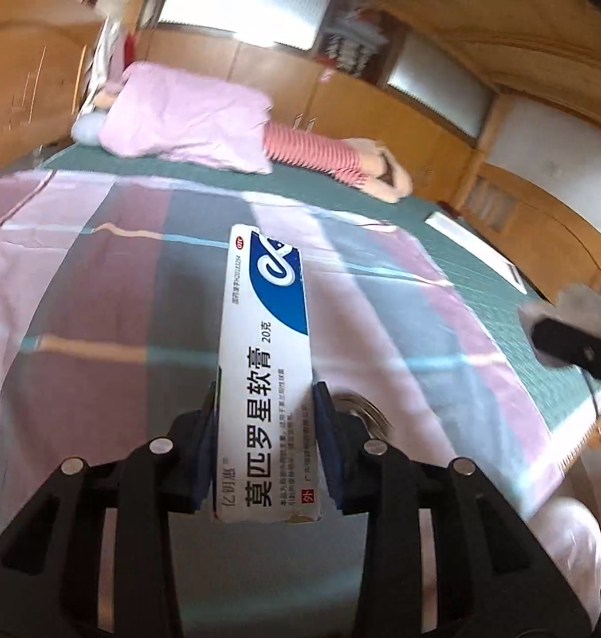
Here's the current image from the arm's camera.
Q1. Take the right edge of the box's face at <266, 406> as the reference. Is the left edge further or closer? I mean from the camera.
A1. Closer

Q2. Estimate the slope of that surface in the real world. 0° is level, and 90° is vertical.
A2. 15°

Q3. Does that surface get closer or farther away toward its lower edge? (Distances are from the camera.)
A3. Closer

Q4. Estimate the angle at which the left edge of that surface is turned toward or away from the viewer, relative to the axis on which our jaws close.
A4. Toward by 21°

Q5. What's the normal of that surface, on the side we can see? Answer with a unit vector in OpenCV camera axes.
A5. x=0.45, y=-0.51, z=-0.74

